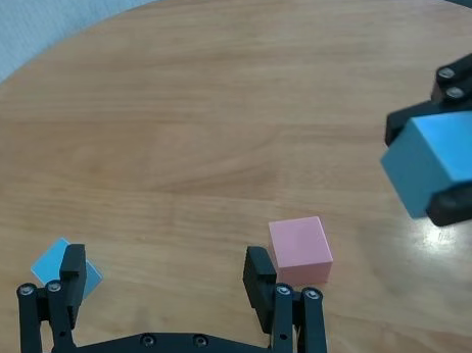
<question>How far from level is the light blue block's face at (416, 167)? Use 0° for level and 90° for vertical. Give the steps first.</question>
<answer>Normal (right, down, forward): (-0.96, 0.13, -0.23)
Up: (-0.08, -0.58, -0.81)
Result: 79 degrees</answer>
